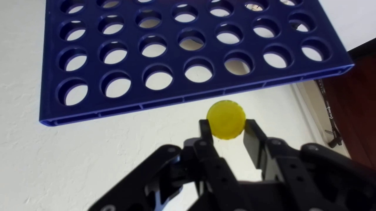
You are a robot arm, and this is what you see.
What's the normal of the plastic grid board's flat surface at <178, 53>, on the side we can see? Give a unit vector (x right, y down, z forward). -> [-0.03, -0.38, -0.93]
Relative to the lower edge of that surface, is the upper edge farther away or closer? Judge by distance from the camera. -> farther away
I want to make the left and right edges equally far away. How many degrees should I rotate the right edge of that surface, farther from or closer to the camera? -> turn it farther from the camera by 5°
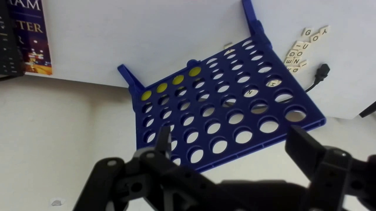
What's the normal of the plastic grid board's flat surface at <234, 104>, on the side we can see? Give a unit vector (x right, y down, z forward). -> [-0.42, -0.53, -0.74]
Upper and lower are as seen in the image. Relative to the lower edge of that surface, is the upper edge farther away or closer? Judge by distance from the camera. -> farther away
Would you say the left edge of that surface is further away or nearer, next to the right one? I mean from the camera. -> further away
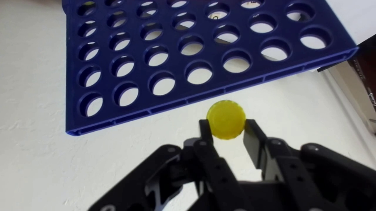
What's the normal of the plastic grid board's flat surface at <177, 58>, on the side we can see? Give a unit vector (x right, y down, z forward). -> [-0.20, -0.37, -0.91]
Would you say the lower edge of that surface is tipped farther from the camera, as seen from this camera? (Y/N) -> N
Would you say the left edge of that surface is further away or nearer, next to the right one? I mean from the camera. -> further away
